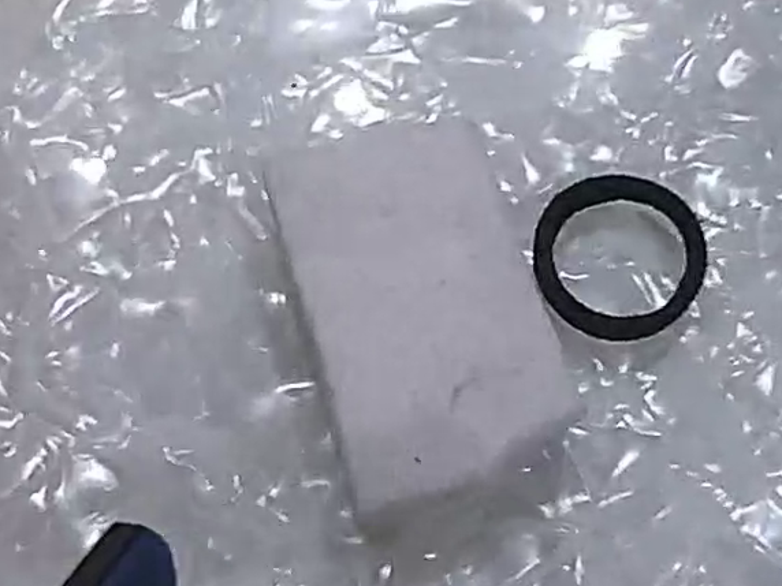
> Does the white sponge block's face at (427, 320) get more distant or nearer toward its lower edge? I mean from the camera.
Nearer
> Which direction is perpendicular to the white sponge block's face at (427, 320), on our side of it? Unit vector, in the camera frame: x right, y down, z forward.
x=-0.01, y=-0.39, z=-0.92
